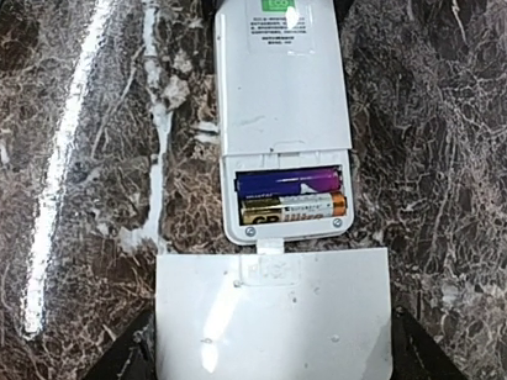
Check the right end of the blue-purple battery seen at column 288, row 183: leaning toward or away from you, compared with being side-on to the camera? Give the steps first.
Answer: Ends: right column 340, row 178; left column 236, row 187
Axis, left to right (right, down, forward): (0.99, -0.08, 0.14)
Result: away from me
